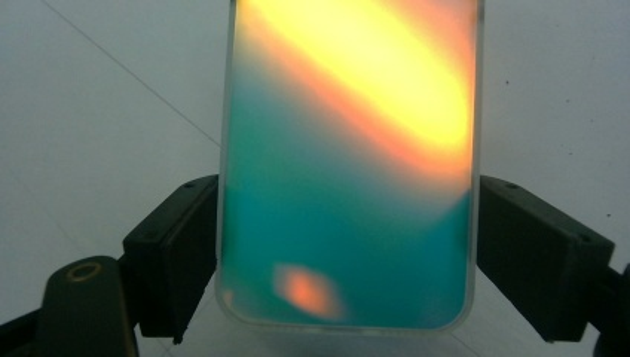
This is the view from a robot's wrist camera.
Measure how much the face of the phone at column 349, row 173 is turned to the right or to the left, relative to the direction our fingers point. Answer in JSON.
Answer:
{"direction": "left", "degrees": 4}
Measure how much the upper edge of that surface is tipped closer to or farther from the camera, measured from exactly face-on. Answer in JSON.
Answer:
{"direction": "farther", "degrees": 1}
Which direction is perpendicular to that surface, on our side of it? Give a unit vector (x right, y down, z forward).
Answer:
(-0.06, -0.01, -1.00)
